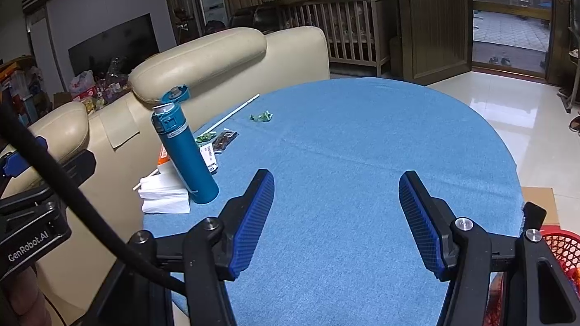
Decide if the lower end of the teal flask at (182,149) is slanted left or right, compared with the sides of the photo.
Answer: right
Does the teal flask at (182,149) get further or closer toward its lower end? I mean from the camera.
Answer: further
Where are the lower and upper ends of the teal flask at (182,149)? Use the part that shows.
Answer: (210,201) and (158,94)
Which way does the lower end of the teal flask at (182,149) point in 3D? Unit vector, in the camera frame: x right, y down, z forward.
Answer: (0.23, 0.76, 0.60)
